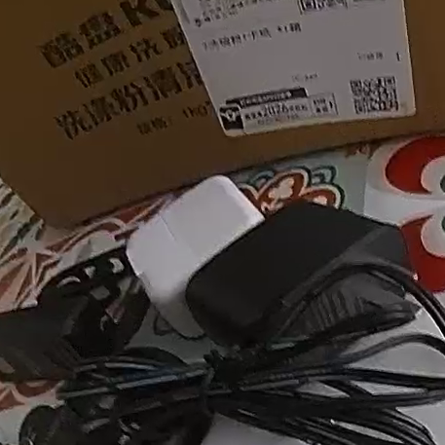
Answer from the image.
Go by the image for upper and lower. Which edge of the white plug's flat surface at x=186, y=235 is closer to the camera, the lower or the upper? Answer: The lower edge
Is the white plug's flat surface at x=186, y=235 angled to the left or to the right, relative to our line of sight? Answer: Left
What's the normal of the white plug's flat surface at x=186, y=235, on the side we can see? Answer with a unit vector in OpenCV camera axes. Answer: x=-0.43, y=-0.67, z=-0.61
